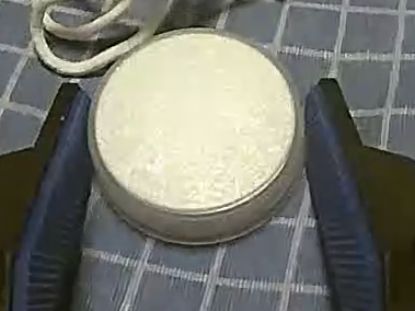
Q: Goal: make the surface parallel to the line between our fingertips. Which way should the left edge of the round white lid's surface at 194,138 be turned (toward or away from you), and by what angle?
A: turn it toward me by 2 deg
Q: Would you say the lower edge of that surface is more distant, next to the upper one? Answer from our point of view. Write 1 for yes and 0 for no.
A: 0
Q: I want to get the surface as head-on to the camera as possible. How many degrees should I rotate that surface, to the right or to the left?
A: turn it to the right by 2 deg
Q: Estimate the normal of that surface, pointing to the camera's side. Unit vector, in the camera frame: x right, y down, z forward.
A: (-0.02, -0.28, -0.96)
